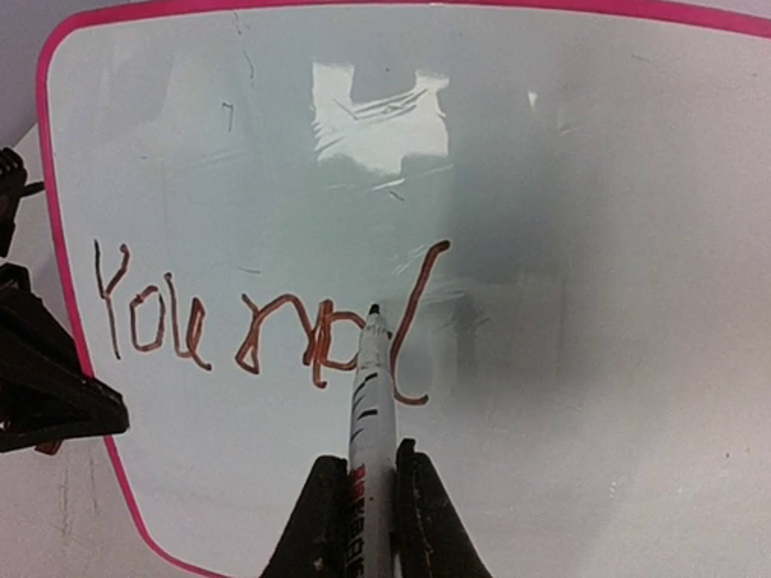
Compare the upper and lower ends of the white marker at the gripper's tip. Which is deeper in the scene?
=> Upper.
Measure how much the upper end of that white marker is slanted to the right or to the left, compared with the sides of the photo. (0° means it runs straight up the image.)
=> 0°.
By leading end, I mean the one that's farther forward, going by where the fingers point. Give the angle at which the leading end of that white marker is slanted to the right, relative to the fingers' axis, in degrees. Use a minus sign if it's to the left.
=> 1
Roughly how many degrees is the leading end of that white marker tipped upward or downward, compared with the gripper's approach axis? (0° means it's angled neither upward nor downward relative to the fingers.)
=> 15° down.
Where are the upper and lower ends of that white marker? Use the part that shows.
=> (374, 304) and (373, 577)
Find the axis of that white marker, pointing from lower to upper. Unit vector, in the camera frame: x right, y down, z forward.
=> (-0.02, -0.33, 0.94)
